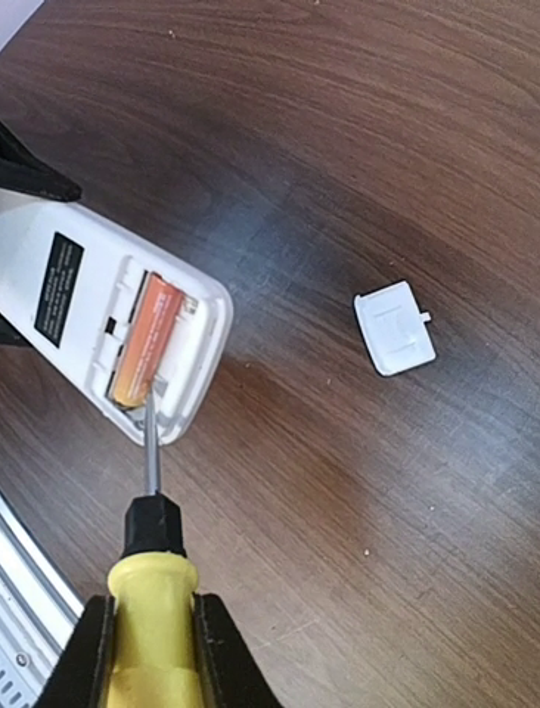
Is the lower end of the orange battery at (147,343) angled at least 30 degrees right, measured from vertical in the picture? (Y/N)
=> N
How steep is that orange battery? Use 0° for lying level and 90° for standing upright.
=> 25 degrees
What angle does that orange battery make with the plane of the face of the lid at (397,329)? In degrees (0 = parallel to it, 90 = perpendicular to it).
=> 25 degrees
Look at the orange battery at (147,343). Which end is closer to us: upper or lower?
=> The upper end
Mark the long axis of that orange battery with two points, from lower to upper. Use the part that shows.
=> (126,407) and (168,279)
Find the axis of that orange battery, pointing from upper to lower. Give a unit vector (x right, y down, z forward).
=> (-0.37, 0.87, 0.32)
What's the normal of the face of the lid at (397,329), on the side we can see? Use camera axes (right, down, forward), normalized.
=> (-0.24, -0.25, -0.94)
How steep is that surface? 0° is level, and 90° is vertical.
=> 1 degree
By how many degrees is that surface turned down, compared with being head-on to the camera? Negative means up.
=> -17
